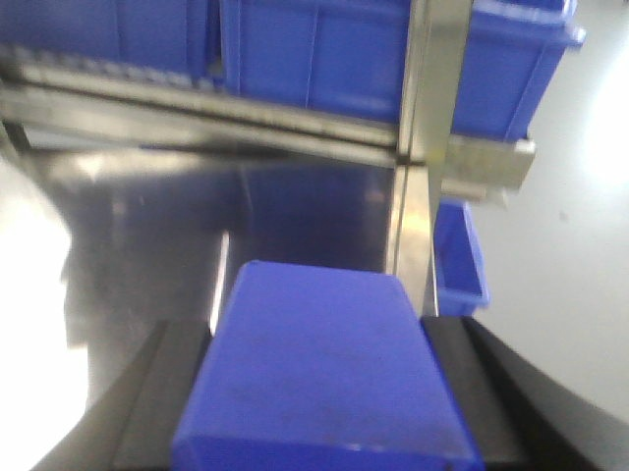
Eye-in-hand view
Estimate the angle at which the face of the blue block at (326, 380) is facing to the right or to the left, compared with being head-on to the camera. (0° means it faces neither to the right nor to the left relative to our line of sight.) 6° to the right
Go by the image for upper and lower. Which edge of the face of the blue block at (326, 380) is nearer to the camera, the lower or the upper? The lower edge
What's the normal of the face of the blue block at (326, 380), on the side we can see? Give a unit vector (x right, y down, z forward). [0.05, -0.94, -0.35]
